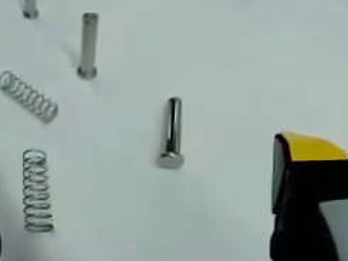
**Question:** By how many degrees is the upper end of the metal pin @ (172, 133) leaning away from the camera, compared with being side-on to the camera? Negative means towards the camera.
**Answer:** 42

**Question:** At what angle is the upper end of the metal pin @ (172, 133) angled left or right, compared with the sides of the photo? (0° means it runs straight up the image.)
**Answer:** right by 3°

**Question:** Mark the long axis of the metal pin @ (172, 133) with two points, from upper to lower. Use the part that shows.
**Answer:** (174, 98) and (170, 168)

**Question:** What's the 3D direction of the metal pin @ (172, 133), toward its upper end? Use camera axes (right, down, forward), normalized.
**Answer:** x=0.03, y=-0.74, z=0.67

